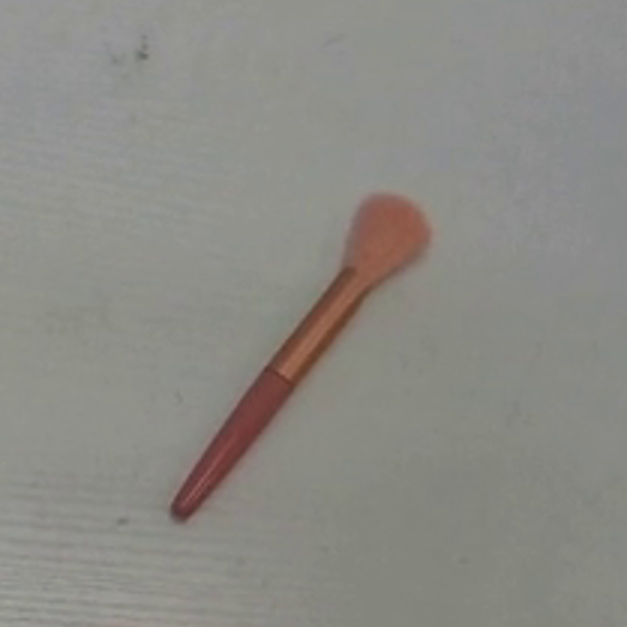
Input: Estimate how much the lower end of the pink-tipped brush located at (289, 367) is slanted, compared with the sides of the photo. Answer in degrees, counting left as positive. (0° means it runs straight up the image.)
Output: 37
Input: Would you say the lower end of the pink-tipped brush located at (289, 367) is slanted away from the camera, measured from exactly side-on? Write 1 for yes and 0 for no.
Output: 0
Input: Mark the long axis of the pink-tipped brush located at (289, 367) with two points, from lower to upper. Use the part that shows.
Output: (175, 517) and (414, 203)
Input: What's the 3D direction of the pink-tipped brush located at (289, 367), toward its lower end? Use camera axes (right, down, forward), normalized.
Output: [-0.55, 0.71, -0.43]
